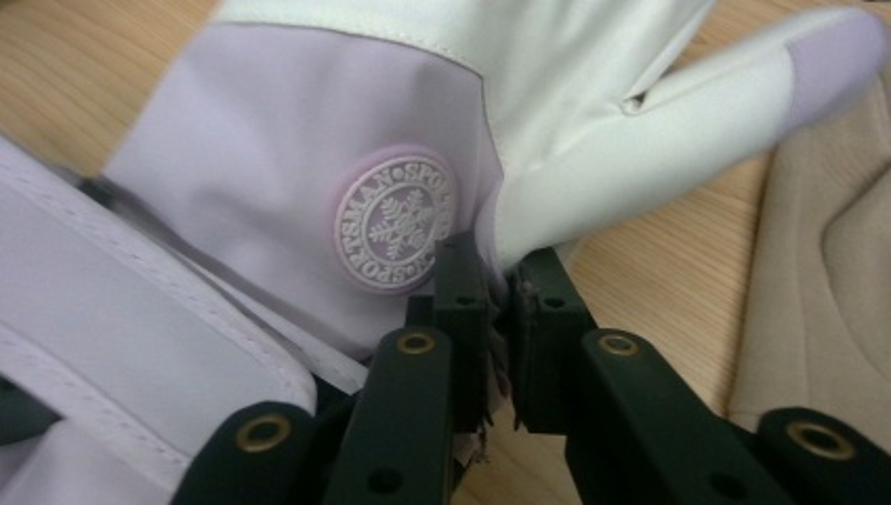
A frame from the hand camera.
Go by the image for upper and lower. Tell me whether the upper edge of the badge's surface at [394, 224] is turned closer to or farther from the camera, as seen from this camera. closer
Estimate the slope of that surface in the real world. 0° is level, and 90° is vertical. 63°
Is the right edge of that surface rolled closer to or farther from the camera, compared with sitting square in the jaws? farther
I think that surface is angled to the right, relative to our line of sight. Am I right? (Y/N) Y
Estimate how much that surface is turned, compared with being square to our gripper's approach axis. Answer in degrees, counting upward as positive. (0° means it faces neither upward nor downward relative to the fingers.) -15
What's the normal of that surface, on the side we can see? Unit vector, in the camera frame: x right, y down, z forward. [0.46, 0.48, -0.74]
